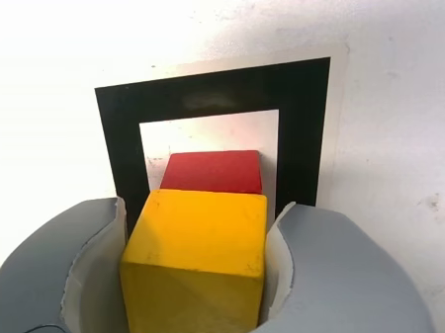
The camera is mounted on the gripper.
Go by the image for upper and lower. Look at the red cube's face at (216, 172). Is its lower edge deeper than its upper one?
No
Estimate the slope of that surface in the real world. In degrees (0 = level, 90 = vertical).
89 deg
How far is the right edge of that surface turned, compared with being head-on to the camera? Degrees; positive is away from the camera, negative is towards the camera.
-2
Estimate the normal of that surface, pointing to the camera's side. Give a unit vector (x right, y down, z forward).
[-0.01, -0.92, -0.40]
